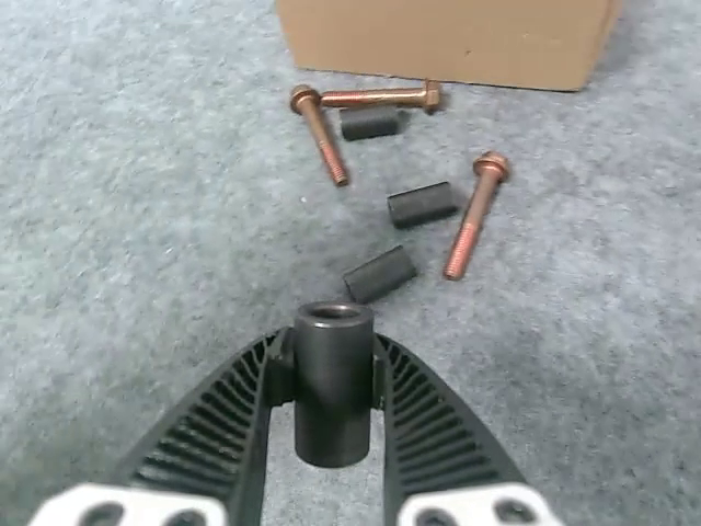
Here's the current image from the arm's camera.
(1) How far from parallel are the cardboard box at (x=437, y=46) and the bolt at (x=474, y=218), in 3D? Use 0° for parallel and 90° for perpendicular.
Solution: 84°
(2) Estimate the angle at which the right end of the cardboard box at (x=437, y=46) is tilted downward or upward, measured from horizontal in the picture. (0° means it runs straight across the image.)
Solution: Down by 3°
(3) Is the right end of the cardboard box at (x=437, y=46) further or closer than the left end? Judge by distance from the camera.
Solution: Closer
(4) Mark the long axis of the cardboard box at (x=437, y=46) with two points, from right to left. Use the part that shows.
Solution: (x=609, y=57) and (x=277, y=37)
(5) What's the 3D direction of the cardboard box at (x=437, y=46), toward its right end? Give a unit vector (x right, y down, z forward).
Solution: (0.93, 0.19, -0.32)
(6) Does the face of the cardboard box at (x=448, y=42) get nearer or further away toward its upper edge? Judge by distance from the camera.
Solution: Nearer
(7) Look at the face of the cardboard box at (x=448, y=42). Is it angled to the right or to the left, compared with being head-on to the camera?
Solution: Left
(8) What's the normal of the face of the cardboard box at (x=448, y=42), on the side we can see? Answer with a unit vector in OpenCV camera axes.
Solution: (-0.31, 0.88, -0.36)
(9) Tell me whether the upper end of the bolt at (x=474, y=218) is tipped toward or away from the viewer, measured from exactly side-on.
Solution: Away
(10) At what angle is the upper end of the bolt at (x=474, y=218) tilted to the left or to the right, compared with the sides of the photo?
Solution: Right by 21°
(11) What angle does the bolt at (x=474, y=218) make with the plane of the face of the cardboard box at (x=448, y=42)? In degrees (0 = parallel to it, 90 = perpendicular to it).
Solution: 84°
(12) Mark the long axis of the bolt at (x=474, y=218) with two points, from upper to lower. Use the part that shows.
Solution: (x=498, y=153) and (x=451, y=280)
